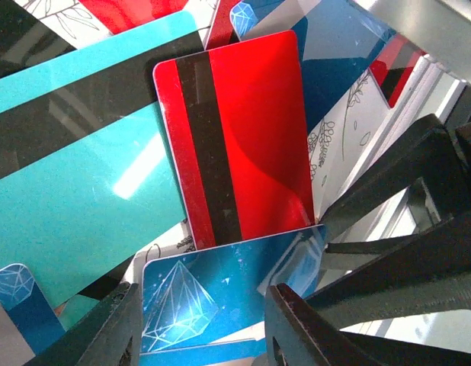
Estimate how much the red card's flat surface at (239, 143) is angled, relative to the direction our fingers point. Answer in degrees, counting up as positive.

10

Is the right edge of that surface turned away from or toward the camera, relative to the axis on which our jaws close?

Away from the camera.

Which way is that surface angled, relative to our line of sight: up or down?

Down.

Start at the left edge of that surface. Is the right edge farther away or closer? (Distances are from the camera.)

Farther away.

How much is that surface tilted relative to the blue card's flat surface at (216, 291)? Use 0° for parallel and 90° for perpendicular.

1°.

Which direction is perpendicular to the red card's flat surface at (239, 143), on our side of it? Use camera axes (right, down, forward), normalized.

(0.61, 0.22, -0.77)

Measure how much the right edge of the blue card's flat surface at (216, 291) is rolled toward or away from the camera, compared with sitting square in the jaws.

31° away from the camera.

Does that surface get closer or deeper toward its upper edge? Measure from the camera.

Closer.

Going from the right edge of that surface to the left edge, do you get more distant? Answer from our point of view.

No.

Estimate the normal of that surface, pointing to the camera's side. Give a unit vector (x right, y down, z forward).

(0.59, 0.20, -0.78)

